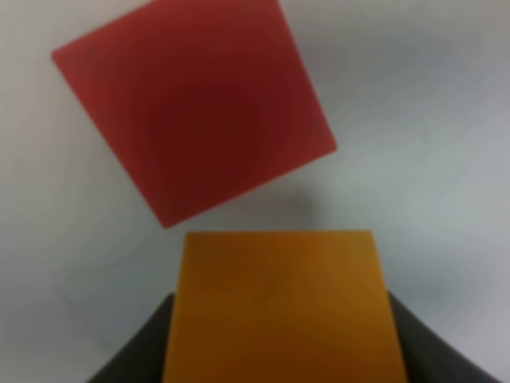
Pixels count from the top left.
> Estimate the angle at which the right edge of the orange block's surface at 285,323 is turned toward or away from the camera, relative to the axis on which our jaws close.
2° away
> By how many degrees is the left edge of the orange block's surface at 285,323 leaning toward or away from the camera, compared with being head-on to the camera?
5° toward
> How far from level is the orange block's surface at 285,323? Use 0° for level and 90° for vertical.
53°
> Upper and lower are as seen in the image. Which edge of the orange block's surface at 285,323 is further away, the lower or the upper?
upper
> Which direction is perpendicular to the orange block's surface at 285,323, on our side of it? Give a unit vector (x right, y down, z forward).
[0.03, -0.47, -0.88]
